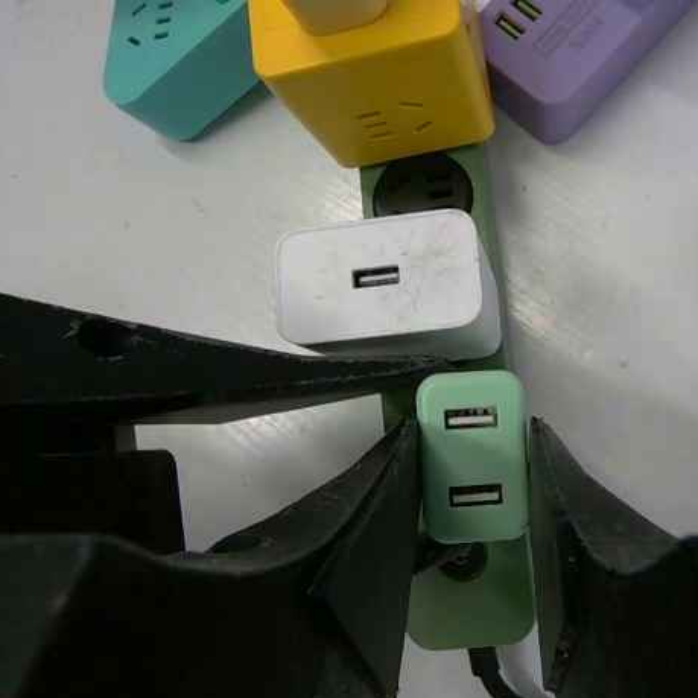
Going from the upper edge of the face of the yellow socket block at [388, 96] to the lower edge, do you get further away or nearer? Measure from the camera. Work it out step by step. Normal (right, down, forward): [0.10, 0.97, -0.20]
Result: Further away
